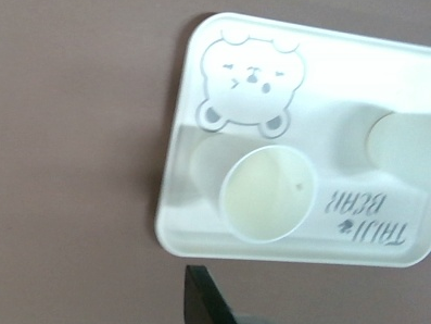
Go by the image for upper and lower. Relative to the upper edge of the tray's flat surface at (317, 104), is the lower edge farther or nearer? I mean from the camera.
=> farther
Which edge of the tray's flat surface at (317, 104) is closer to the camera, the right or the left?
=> left
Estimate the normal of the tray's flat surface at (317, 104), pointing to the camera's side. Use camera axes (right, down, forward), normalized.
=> (0.44, 0.27, -0.86)
